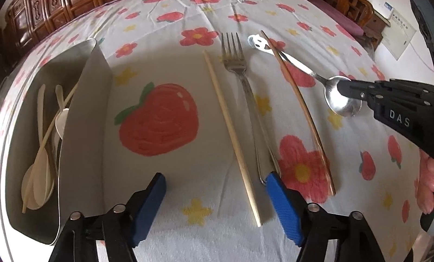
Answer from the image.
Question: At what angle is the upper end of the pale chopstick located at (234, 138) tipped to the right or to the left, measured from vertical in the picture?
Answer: 17 deg left

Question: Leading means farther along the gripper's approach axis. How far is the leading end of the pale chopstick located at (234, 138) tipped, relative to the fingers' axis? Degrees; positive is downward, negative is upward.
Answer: -48

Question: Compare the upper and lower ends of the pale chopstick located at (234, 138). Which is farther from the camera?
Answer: upper

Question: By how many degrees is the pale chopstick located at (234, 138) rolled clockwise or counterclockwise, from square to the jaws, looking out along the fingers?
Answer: 18 deg CCW

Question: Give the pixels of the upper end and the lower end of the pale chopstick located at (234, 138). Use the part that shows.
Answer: (204, 50) and (260, 226)

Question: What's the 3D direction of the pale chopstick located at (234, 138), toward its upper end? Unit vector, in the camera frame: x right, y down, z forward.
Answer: (-0.24, -0.87, 0.44)

